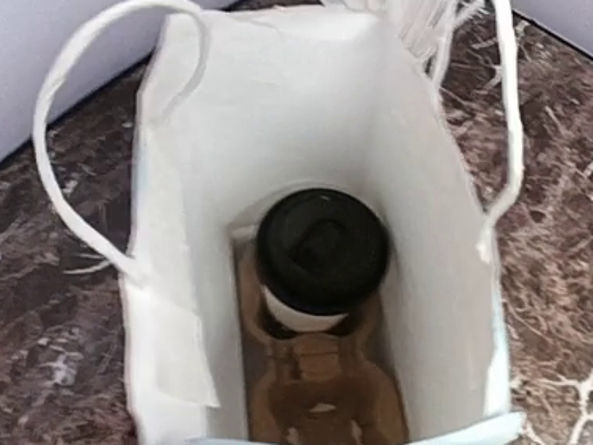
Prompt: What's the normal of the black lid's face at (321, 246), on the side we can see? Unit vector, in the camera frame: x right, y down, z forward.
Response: x=-0.02, y=-0.31, z=-0.95

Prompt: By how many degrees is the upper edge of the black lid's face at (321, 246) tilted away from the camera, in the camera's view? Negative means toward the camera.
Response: 15

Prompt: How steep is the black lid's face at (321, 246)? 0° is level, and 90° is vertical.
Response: 14 degrees

